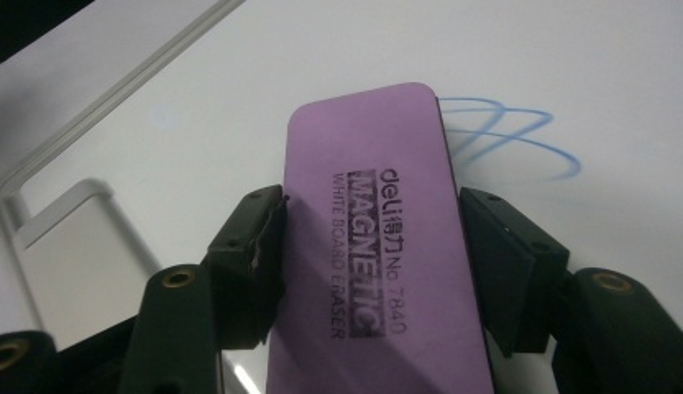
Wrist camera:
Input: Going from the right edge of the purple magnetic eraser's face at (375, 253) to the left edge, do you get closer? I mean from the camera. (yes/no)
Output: No.
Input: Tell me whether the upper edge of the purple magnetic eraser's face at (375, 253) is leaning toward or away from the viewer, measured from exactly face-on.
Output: Away.
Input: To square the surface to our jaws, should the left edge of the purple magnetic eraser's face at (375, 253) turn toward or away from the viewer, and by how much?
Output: Turn it toward the viewer by 15°.
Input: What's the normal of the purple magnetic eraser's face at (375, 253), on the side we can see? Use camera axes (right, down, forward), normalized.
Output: [-0.23, -0.43, -0.87]
